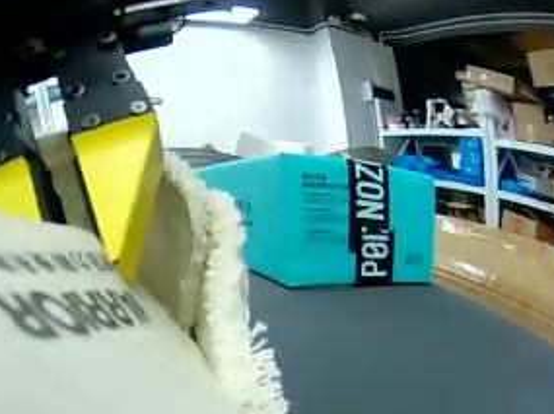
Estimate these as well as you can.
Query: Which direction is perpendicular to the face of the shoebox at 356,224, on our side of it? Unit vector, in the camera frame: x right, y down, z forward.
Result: (0.46, 0.05, -0.88)
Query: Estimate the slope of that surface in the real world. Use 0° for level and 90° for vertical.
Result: 89°
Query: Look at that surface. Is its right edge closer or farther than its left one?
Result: farther
